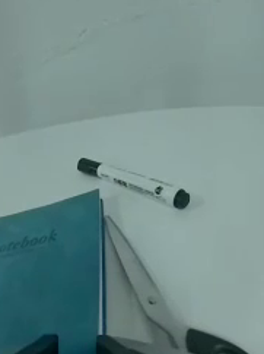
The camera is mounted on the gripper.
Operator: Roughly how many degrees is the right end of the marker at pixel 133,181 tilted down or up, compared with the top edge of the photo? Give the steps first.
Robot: Ends: right 189,201; left 77,163
Result: 19 degrees down
